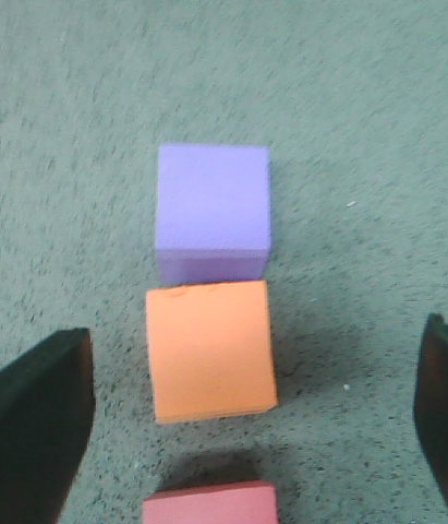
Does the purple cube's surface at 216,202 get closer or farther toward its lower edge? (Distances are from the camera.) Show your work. Normal (right, down, forward): [0.03, -0.30, -0.95]
Result: closer
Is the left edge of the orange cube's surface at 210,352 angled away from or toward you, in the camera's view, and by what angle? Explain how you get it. Normal (right, down, forward): [0.03, -0.32, -0.95]
Result: 0°
